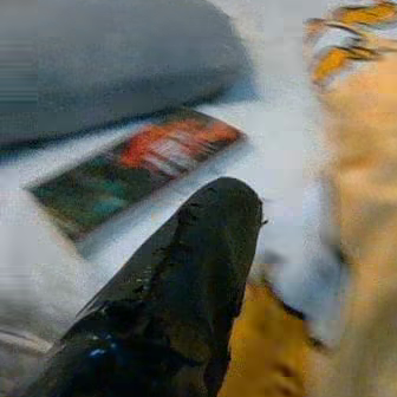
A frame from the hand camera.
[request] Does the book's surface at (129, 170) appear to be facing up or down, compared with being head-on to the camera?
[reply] Up
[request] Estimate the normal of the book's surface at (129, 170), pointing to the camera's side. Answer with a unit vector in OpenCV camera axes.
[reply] x=-0.38, y=-0.74, z=-0.56
